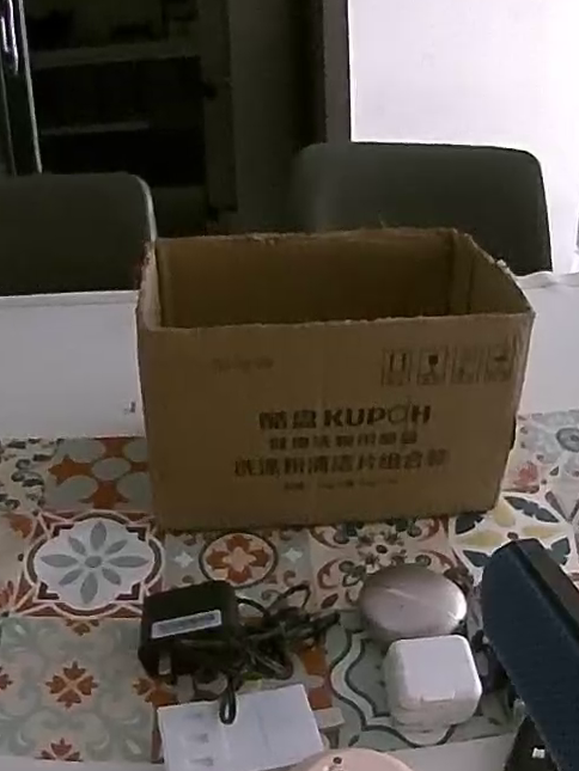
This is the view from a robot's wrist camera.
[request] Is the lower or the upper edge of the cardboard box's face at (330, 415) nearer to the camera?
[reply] Upper.
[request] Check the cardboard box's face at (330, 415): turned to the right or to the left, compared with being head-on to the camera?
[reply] Right.
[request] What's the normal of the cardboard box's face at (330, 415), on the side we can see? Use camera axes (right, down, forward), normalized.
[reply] [0.11, 0.54, -0.83]
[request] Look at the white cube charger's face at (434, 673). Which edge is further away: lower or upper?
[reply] Upper.
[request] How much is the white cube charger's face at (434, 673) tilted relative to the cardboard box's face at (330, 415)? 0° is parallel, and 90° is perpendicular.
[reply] 88°.
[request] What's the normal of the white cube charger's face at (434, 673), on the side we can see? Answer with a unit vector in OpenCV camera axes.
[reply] [0.05, -0.86, -0.51]
